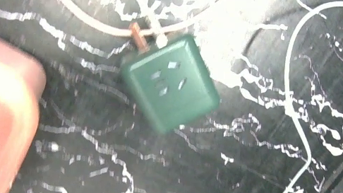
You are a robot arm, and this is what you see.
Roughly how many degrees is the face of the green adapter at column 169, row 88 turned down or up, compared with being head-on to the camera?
down by 13 deg
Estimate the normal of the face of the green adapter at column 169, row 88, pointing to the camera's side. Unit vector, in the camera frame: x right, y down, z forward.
x=0.10, y=0.24, z=-0.96
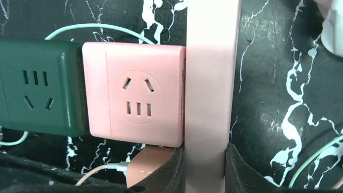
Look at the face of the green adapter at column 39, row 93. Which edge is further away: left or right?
the left edge
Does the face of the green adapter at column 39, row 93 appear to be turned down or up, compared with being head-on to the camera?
down
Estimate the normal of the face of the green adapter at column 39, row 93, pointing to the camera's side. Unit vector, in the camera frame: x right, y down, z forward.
x=-0.23, y=0.17, z=-0.96
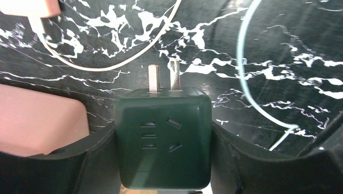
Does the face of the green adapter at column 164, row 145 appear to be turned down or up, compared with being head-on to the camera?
down
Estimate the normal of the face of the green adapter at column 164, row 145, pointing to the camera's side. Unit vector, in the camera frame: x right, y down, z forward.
x=-0.05, y=0.11, z=-0.99
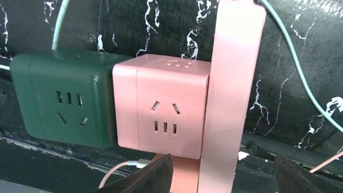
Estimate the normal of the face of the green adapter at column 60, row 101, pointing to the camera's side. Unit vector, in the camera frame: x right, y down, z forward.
x=-0.24, y=0.25, z=-0.94
